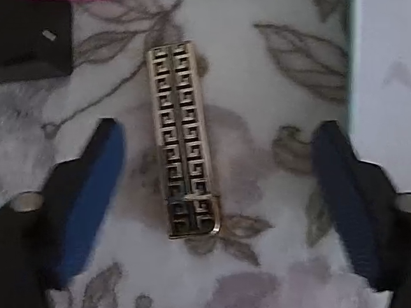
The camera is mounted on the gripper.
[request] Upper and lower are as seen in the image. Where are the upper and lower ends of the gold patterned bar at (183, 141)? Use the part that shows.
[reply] (170, 43) and (197, 238)
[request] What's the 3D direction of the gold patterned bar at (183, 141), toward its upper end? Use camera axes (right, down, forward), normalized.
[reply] [-0.15, -0.98, 0.11]
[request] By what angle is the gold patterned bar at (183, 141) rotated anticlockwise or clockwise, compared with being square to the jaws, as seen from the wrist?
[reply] 12 degrees anticlockwise.
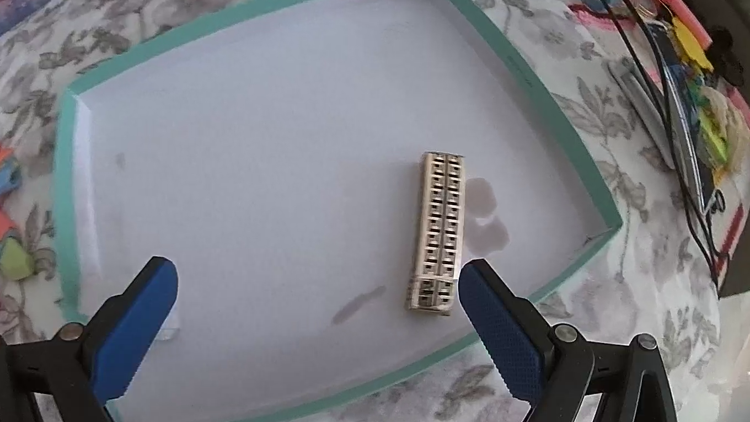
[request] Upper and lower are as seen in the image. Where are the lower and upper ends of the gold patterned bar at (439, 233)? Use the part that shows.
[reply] (429, 313) and (444, 153)
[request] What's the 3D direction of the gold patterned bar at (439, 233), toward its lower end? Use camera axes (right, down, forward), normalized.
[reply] [-0.14, 0.95, -0.29]
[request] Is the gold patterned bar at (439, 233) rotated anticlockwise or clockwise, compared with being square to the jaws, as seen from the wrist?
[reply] Clockwise.
